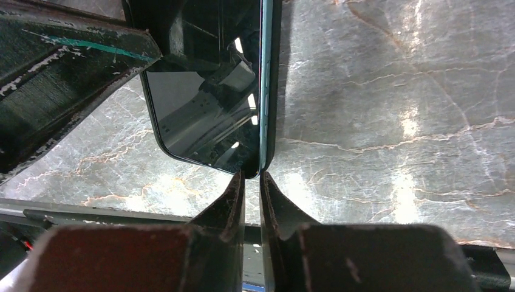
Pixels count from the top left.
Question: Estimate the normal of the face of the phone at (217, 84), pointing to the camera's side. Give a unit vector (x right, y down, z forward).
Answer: [-0.31, 0.48, -0.82]

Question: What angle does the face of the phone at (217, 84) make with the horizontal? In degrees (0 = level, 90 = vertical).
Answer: 4°

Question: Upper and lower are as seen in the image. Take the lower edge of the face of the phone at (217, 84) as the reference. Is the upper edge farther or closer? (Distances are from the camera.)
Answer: closer

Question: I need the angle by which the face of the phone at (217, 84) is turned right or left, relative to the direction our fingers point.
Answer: 19° left

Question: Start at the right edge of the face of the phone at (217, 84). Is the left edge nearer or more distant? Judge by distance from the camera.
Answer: more distant

